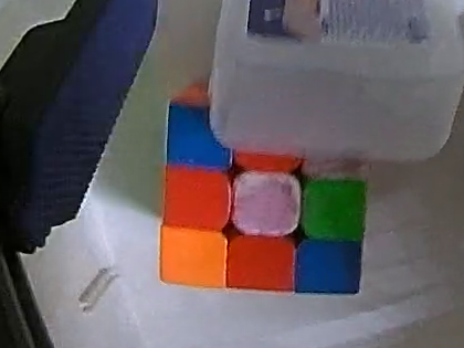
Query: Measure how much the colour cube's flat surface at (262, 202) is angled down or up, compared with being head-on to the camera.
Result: Down by 15 degrees.
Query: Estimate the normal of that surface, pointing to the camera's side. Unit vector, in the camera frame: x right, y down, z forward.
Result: x=-0.03, y=0.22, z=-0.97
